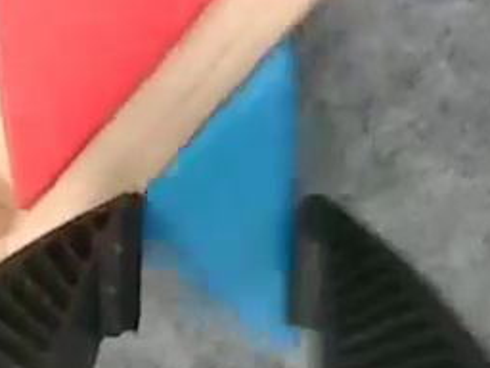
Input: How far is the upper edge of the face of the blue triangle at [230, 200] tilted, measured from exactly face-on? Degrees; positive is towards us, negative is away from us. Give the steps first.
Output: Normal (right, down, forward): (0.06, 0.44, -0.90)
Result: 27
